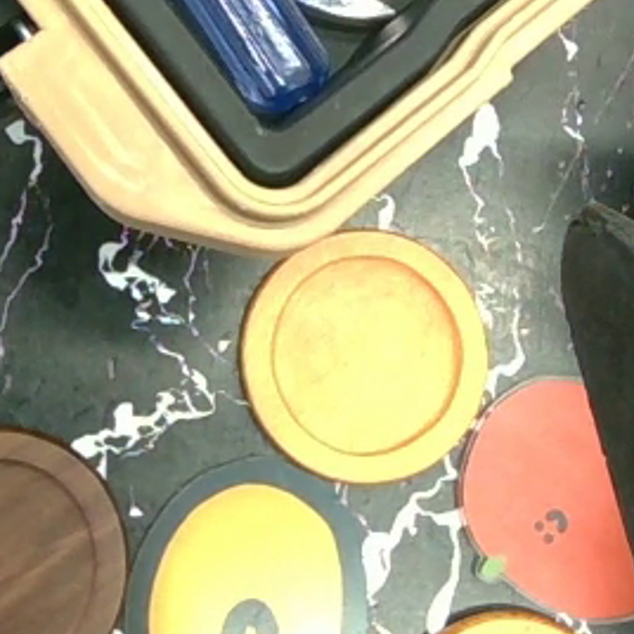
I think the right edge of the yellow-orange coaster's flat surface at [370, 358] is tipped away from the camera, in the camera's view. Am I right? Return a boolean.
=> true
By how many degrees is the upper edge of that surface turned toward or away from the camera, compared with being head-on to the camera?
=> 1° away
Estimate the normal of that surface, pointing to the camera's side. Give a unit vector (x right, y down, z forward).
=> (0.17, -0.06, -0.98)
